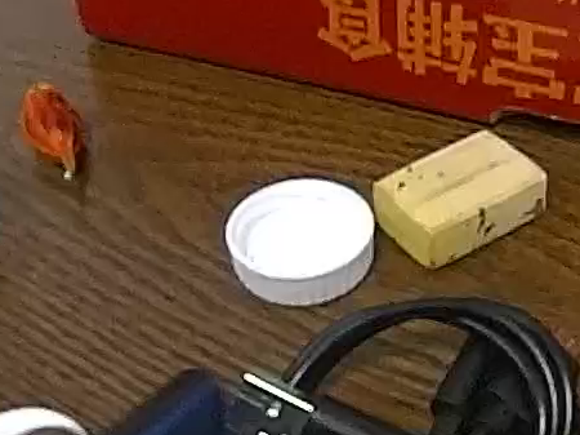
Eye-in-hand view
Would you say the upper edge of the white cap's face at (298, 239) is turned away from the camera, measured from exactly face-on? Yes
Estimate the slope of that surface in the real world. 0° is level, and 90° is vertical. 5 degrees
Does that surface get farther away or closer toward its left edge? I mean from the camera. Farther away
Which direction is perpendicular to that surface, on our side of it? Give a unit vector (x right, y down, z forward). x=-0.16, y=-0.71, z=-0.69
